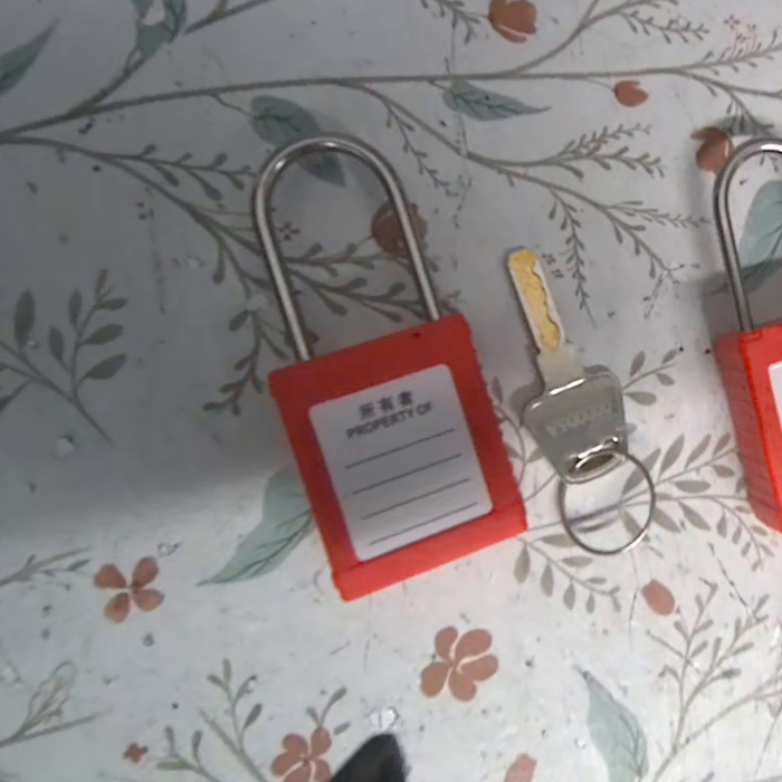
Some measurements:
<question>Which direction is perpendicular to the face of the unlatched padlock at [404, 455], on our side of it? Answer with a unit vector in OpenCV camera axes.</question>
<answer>x=-0.09, y=0.05, z=-0.99</answer>
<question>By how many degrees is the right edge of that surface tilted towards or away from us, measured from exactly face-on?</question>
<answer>4° towards</answer>
